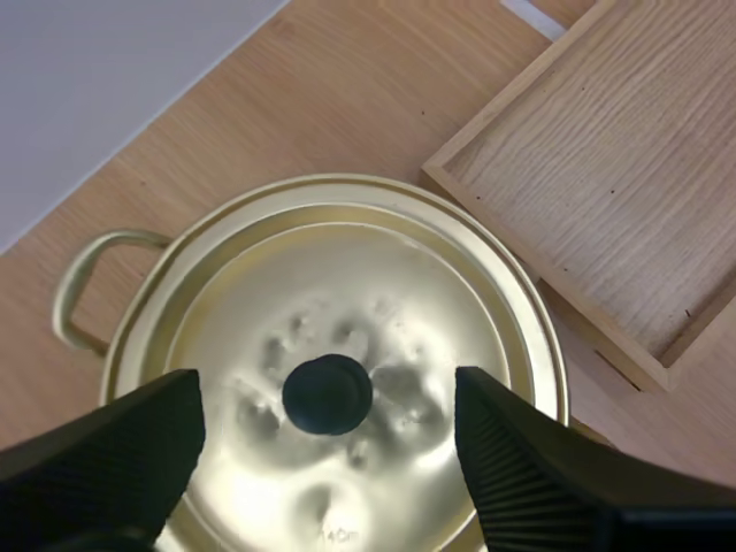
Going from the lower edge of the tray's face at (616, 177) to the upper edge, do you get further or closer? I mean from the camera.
further
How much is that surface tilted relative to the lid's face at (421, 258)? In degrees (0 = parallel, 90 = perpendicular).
1 degree
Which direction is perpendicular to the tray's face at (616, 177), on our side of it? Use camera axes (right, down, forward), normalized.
x=-0.07, y=-0.19, z=-0.98
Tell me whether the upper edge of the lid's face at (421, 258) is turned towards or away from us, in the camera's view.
away from us
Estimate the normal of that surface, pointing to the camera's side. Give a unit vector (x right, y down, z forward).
x=-0.06, y=-0.21, z=-0.98
